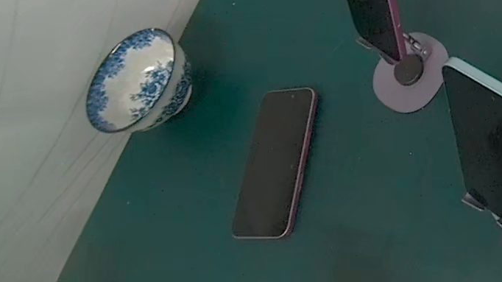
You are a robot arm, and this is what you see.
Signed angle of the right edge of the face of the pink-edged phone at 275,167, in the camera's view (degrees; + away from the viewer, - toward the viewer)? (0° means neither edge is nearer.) -44
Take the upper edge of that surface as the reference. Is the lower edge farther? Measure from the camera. No.
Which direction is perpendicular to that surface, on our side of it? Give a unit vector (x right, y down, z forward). [-0.69, -0.30, -0.66]
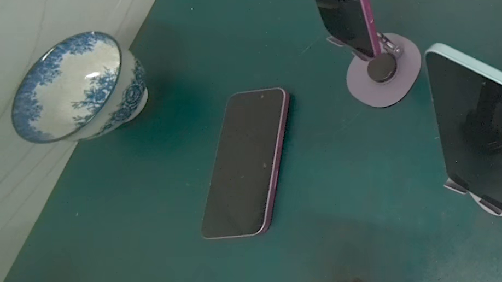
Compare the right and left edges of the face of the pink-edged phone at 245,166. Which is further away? The left edge.
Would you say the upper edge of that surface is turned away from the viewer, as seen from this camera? Yes.
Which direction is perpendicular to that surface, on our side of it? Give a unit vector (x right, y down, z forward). [-0.70, -0.26, -0.67]
